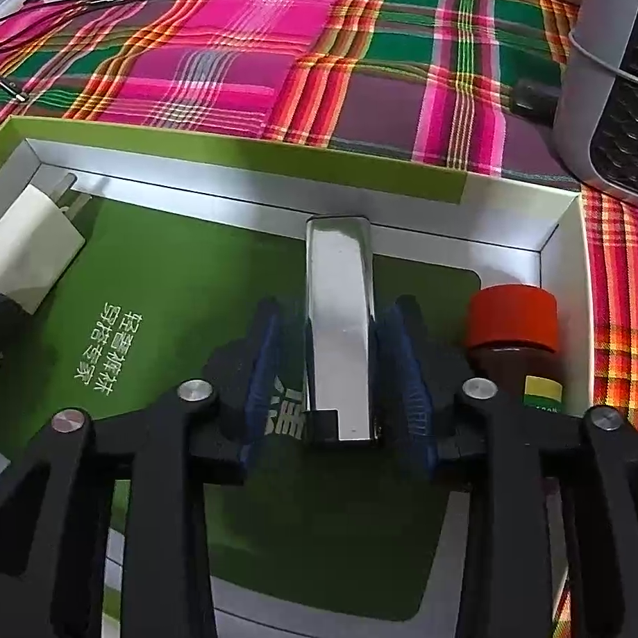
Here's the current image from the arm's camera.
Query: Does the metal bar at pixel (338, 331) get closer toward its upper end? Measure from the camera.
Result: No.
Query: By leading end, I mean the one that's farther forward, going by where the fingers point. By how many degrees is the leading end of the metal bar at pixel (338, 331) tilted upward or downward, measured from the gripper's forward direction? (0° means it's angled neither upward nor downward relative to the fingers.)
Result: Upward by 38 degrees.
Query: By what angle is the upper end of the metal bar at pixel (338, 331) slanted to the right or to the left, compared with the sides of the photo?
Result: To the left by 1 degree.
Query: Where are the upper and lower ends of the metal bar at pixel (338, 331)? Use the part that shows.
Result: (336, 215) and (340, 445)
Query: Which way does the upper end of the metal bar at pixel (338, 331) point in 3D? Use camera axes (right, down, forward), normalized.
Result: (0.01, -0.93, 0.36)
